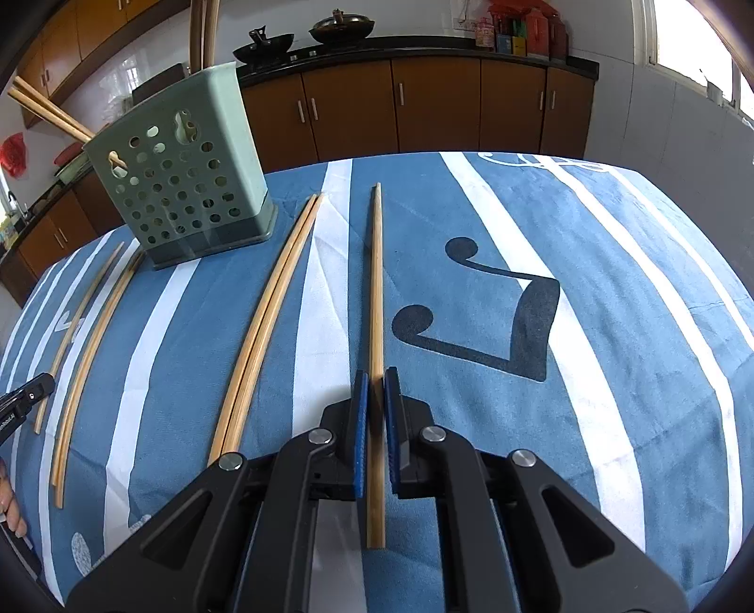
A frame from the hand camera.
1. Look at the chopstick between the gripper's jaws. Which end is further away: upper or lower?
the upper end
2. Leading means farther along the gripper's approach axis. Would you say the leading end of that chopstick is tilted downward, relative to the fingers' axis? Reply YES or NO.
NO
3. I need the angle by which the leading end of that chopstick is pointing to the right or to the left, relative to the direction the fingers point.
0°
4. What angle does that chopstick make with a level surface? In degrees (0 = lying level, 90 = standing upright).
0°
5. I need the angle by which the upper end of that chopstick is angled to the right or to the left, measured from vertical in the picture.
0°
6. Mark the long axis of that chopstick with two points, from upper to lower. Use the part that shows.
(x=377, y=182) and (x=375, y=548)
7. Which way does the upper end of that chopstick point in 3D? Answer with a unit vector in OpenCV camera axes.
(0.00, -0.77, 0.64)
